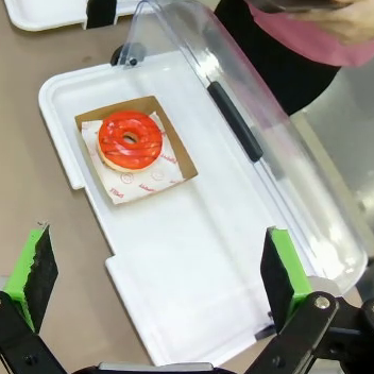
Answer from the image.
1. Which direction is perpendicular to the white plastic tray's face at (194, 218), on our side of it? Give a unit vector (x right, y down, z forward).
(0.34, -0.39, -0.86)
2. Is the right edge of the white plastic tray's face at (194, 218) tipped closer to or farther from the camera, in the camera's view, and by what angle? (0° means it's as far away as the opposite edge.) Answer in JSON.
{"direction": "farther", "degrees": 22}
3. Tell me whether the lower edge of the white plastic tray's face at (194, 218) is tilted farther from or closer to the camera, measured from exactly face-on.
closer
